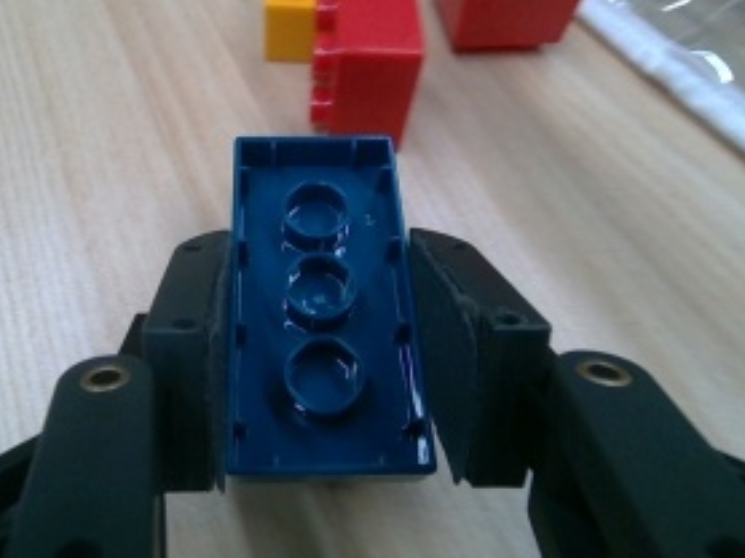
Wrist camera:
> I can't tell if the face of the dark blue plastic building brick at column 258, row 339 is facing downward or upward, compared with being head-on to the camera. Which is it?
Up.
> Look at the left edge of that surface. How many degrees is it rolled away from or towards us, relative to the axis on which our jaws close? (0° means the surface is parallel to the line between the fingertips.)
2° away.
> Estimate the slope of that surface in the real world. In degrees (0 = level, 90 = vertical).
3°.
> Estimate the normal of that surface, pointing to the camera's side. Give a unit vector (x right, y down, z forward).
(0.13, -0.43, -0.89)
